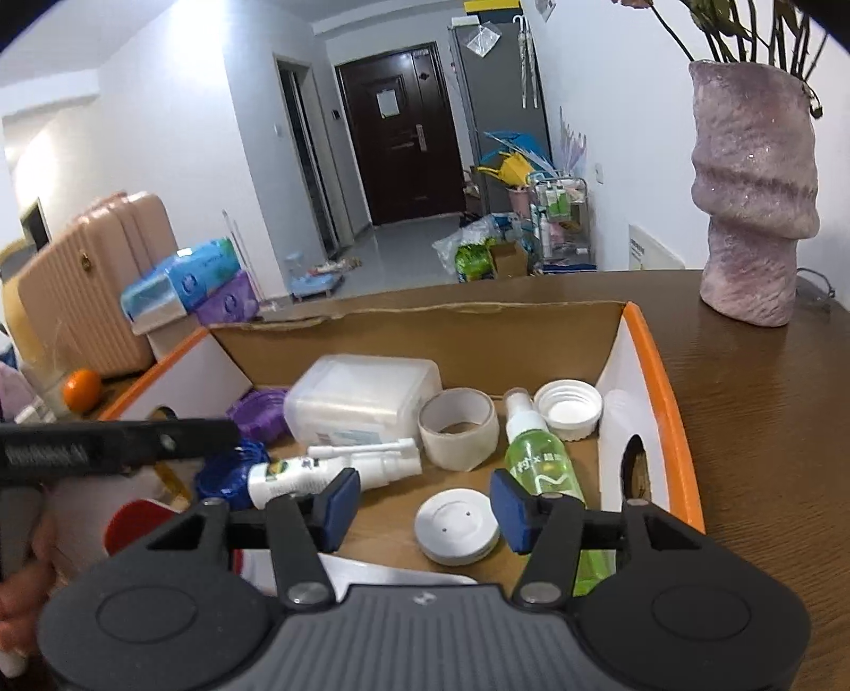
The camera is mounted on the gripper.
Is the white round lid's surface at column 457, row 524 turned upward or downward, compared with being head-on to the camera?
Up.
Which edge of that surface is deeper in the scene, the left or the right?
Left.
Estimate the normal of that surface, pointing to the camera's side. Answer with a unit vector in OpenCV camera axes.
[-0.19, -0.82, -0.53]
